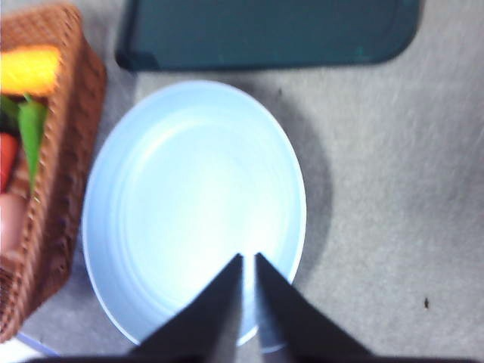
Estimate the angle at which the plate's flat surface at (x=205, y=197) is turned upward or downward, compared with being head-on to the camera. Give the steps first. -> Normal (right, down, forward): [-0.47, -0.15, -0.87]
Result: up by 8 degrees
